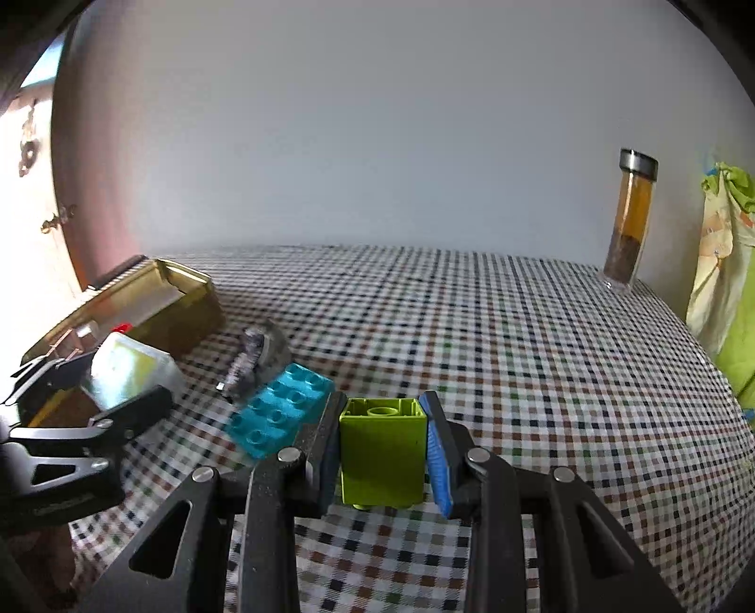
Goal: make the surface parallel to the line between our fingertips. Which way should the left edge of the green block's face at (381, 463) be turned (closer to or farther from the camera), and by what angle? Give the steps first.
Normal (right, down, forward): (-0.02, -0.03, -1.00)
Line between the fingertips: (1.00, 0.00, -0.01)
Result: turn it closer to the camera by 1°
